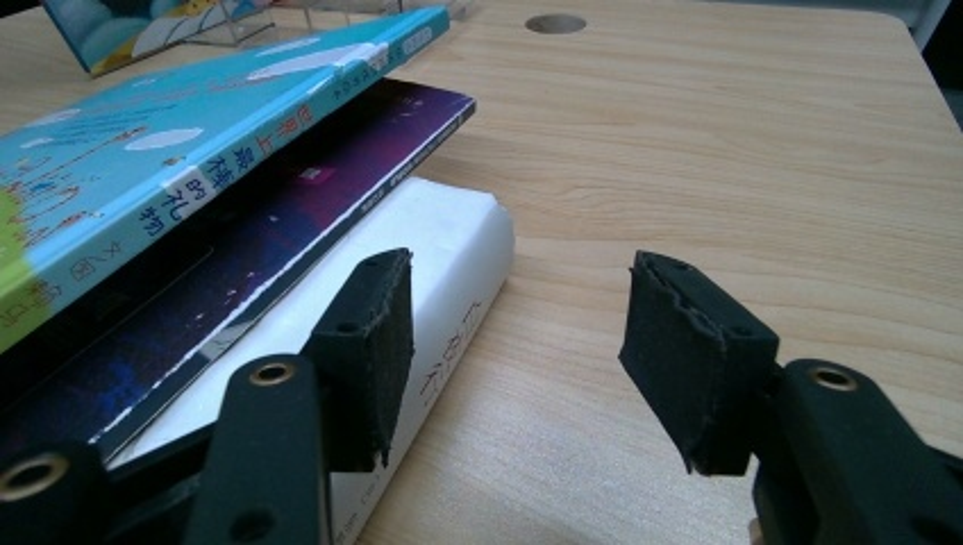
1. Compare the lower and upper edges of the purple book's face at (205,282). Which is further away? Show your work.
Normal (right, down, forward): [-0.05, -0.71, -0.70]
Result: upper
